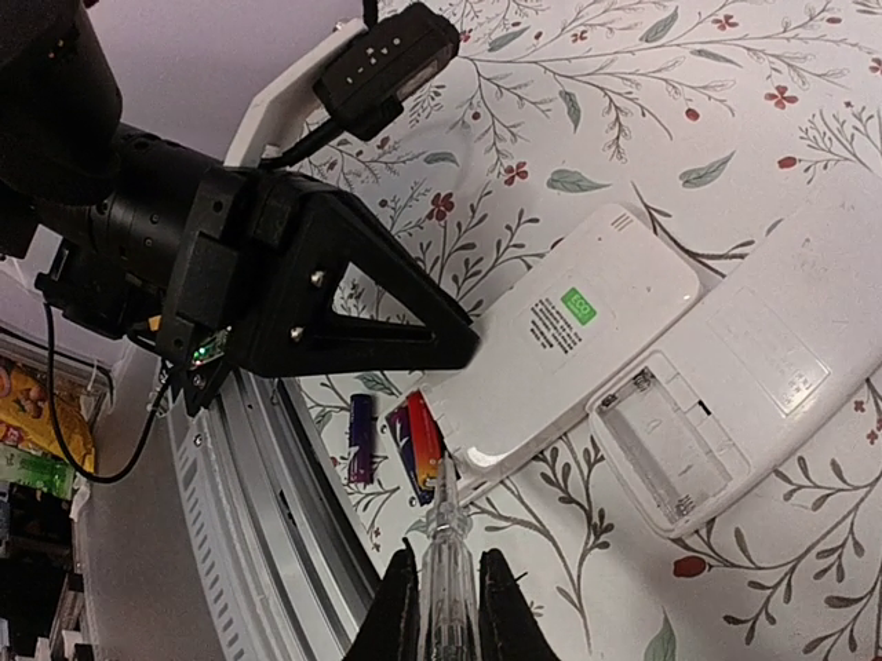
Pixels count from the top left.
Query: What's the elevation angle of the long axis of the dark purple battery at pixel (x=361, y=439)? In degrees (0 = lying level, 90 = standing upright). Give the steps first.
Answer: Ends: lower (x=360, y=483); upper (x=362, y=394)
Axis, upper to lower (right, down, forward): x=0.02, y=0.90, z=-0.43
Up: x=-0.59, y=-0.34, z=-0.73
Result: 0 degrees
